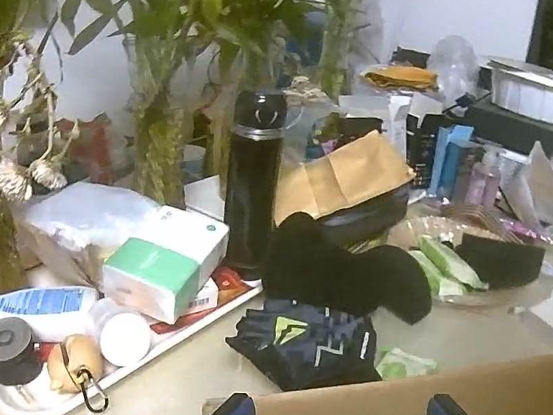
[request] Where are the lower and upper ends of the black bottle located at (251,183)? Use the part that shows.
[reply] (243,278) and (262,88)
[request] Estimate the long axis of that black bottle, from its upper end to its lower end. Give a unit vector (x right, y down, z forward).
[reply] (-0.10, 0.92, 0.39)
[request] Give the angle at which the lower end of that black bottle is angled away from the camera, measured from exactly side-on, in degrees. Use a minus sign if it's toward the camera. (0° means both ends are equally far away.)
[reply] 21
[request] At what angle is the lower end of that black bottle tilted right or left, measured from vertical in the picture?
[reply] 6 deg left.
